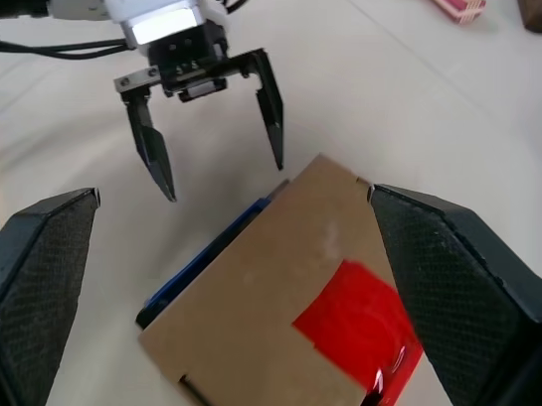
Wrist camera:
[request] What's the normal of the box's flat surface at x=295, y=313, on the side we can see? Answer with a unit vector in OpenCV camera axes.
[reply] x=0.06, y=-0.53, z=-0.85
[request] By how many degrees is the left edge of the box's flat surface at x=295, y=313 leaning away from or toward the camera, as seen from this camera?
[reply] Toward by 7°.
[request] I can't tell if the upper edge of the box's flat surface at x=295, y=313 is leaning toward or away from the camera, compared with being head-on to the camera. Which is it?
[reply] Away.
